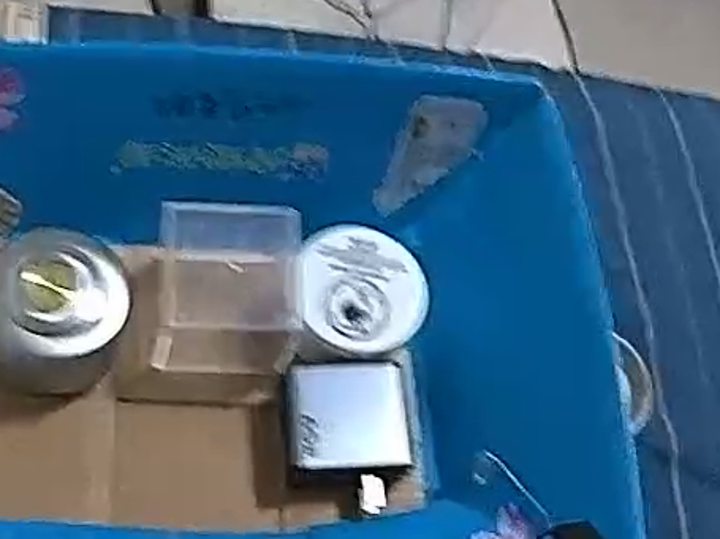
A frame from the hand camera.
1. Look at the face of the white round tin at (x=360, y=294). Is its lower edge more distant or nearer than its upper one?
nearer
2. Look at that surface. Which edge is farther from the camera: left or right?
right
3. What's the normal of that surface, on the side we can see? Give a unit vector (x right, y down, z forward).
(0.22, -0.41, -0.88)
